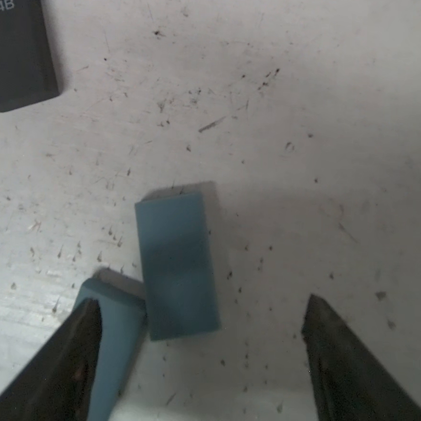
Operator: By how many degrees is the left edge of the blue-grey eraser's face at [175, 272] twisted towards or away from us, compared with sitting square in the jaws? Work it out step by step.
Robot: Normal (right, down, forward): (0.05, 0.11, -0.99)
Line between the fingertips: (1.00, 0.00, 0.03)
Result: 1 deg towards
